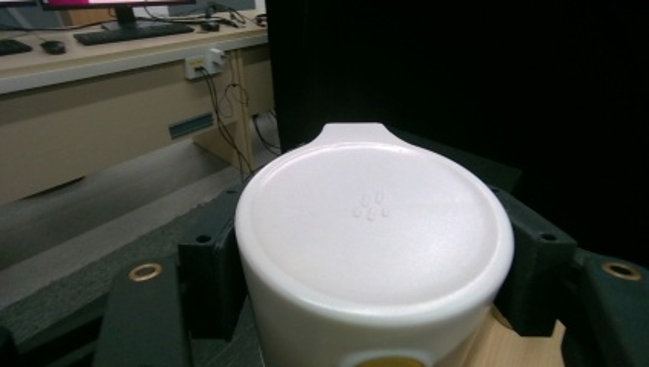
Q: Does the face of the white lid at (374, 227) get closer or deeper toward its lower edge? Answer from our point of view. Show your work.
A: Normal (right, down, forward): (0.02, -0.77, -0.64)
Result: closer
